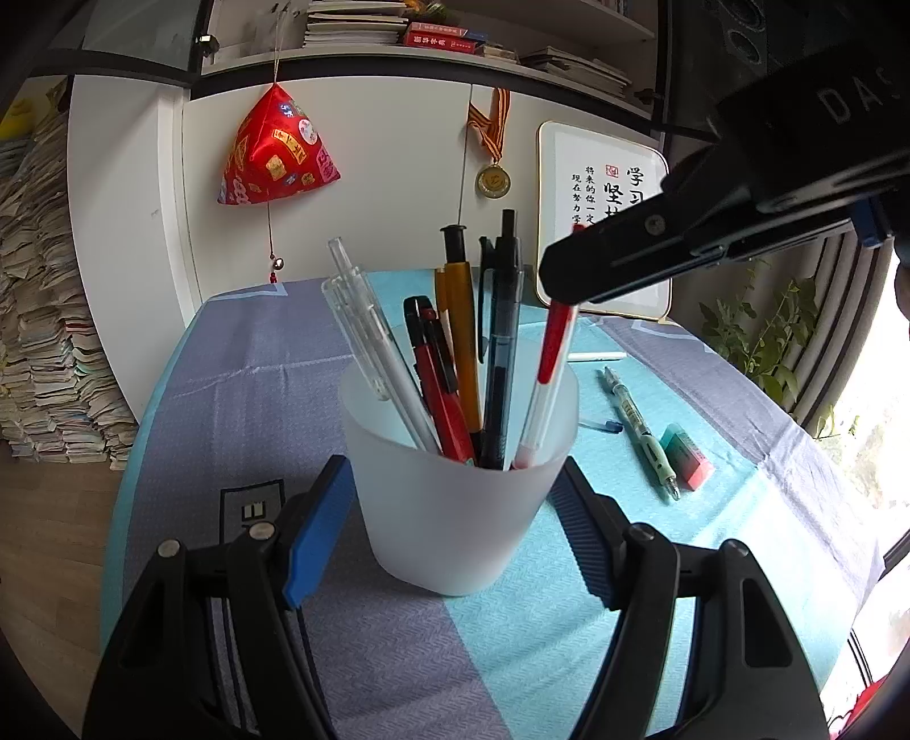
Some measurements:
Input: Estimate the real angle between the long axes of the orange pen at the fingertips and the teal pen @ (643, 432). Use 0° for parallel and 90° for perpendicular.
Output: 68 deg
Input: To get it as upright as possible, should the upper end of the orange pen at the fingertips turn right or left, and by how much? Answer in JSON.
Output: {"turn": "right", "degrees": 13}
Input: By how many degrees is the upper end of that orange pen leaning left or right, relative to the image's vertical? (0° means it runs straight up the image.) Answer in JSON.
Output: {"direction": "left", "degrees": 5}
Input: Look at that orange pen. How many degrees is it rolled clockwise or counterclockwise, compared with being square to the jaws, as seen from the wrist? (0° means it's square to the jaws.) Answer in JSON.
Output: {"direction": "counterclockwise", "degrees": 6}
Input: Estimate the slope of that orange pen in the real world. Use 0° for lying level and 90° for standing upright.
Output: 65 deg
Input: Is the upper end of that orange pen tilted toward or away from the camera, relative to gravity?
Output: away
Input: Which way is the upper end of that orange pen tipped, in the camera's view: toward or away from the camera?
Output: toward
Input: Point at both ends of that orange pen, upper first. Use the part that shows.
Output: (453, 225) and (474, 456)
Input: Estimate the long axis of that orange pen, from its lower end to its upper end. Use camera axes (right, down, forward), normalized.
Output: (-0.10, -0.97, -0.23)
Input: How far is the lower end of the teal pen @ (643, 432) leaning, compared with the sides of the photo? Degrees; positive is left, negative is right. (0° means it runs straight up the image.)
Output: -29
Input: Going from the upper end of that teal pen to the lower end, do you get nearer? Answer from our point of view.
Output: yes
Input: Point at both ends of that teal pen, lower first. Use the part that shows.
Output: (678, 500) and (604, 366)
